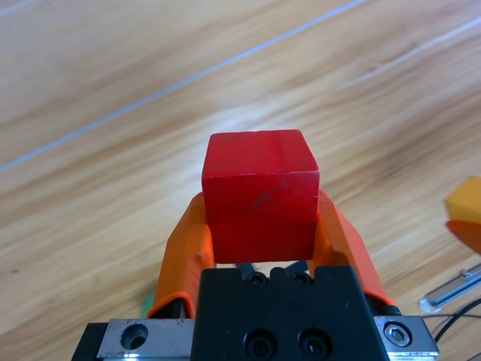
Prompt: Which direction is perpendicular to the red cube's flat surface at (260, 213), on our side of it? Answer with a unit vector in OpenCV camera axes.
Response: x=0.01, y=0.49, z=-0.87

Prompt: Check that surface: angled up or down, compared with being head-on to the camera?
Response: down

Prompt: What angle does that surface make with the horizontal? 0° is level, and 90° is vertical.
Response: 17°

